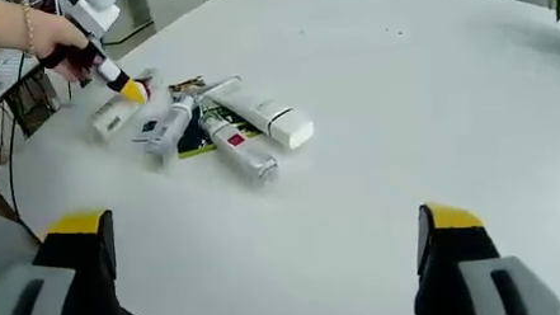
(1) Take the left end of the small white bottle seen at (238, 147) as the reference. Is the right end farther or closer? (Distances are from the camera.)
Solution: Closer
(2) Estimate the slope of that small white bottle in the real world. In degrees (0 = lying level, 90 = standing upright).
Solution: 3 degrees
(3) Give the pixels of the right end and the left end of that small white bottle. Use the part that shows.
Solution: (274, 178) and (202, 116)
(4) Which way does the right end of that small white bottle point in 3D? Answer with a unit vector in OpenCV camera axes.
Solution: (0.69, 0.52, -0.51)
